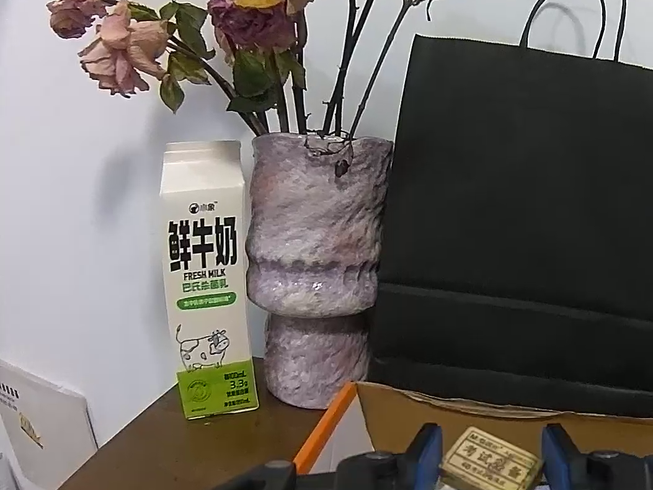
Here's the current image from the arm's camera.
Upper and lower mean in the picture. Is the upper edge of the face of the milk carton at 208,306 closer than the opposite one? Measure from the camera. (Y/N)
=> Y
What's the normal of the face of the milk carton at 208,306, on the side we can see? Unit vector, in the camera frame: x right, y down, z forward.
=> (0.28, 0.17, -0.94)
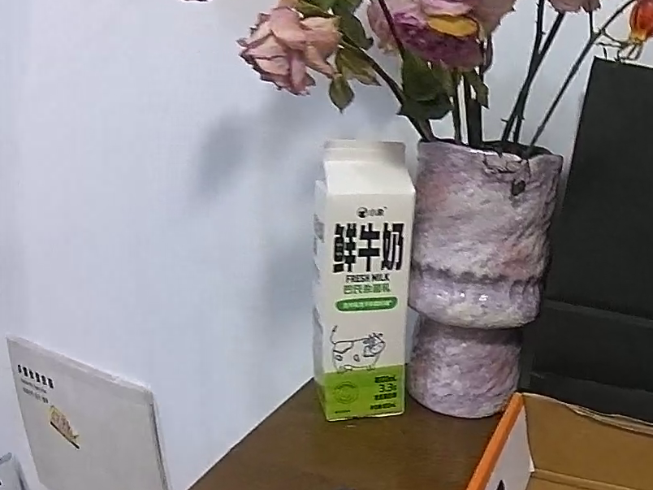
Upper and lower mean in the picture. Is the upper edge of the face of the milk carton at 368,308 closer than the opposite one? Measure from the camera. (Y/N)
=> Y
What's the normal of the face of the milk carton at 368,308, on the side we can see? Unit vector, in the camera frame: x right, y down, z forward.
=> (0.14, 0.24, -0.96)
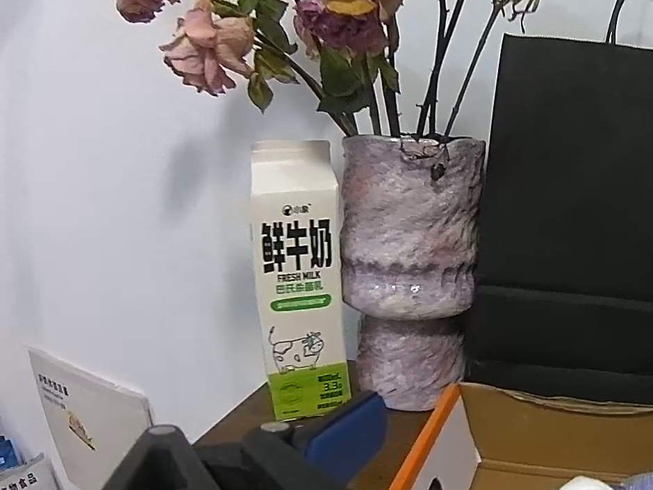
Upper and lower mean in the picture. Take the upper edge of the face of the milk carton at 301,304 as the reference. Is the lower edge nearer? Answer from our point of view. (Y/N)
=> N
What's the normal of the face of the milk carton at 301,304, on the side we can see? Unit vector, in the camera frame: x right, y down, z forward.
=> (0.16, 0.18, -0.97)
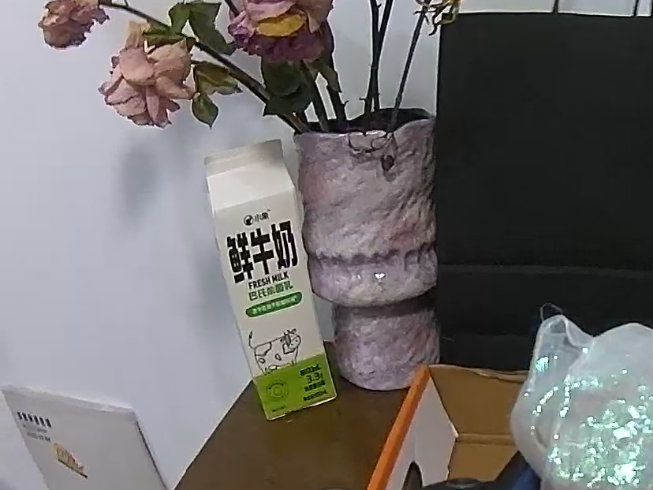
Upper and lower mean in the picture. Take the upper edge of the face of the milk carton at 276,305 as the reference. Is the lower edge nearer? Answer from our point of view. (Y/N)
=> N
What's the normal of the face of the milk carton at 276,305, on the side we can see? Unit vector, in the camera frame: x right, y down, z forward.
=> (0.24, 0.26, -0.94)
